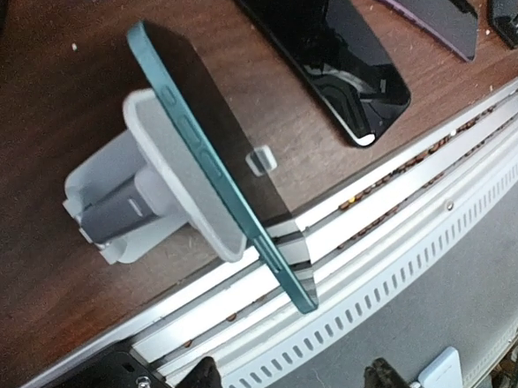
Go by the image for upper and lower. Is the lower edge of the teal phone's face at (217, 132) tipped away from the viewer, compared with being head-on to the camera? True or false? false
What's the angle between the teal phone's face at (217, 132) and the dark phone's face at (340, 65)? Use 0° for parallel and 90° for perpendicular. 69°
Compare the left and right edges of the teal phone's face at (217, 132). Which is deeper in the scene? the right edge
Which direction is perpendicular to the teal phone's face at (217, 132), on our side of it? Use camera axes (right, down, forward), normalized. x=0.87, y=-0.44, z=-0.20
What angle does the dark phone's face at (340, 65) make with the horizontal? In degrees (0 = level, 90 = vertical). 1°
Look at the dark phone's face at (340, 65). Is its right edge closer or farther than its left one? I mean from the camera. farther
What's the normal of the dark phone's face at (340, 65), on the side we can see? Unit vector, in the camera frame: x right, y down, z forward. x=0.28, y=0.16, z=-0.95
